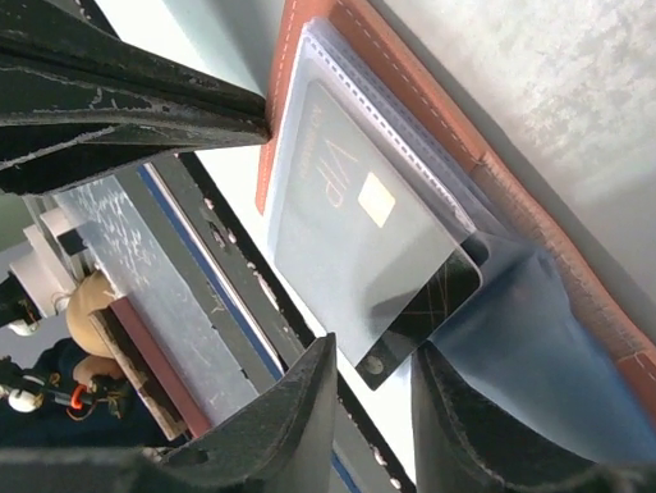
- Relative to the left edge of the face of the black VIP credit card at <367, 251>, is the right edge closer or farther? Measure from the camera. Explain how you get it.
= Normal (right, down, forward): (-0.81, 0.39, -0.45)
Result: Closer
